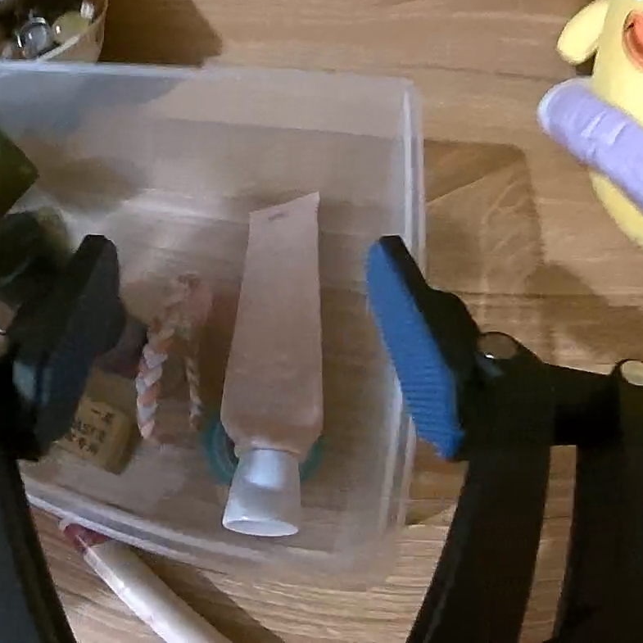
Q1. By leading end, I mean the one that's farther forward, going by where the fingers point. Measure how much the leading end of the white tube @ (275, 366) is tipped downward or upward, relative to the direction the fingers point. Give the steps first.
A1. Ends: upper (284, 192); lower (261, 536)
Axis, lower to upper (right, down, forward): x=-0.02, y=-0.78, z=0.62
Fingers: x=-0.15, y=-0.61, z=0.78
Result: Up by 14 degrees

